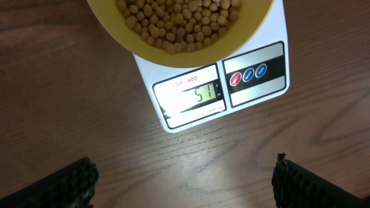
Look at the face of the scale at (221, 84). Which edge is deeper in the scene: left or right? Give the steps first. Normal (right, down, forward): (0.17, 0.37, -0.91)
Result: right
